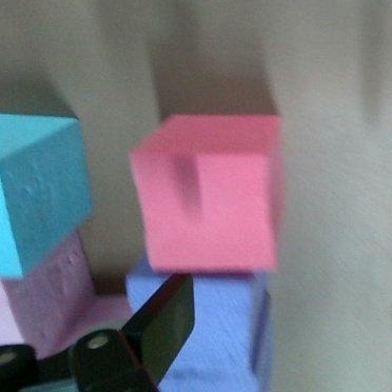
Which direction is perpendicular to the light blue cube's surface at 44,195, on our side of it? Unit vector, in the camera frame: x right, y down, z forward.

(0.96, 0.06, -0.28)

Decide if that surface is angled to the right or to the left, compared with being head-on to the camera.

To the right.

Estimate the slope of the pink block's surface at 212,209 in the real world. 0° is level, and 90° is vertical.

2 deg.

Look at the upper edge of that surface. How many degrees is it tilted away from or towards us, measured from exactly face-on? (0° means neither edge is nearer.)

Towards us by 28 deg.

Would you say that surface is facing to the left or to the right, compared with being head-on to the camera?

To the left.

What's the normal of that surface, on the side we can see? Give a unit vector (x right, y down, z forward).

(-0.24, 0.43, -0.87)

